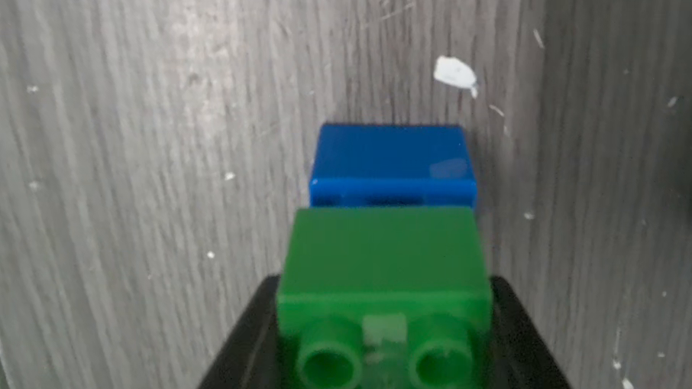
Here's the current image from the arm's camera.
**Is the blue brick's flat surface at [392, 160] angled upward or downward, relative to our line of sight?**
Up.

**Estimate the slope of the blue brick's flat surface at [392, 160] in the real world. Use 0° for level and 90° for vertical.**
88°.

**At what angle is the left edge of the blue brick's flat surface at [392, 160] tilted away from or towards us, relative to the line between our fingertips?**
2° towards.

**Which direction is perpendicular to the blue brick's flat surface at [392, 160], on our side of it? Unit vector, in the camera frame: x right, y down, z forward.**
(-0.01, -0.77, -0.63)

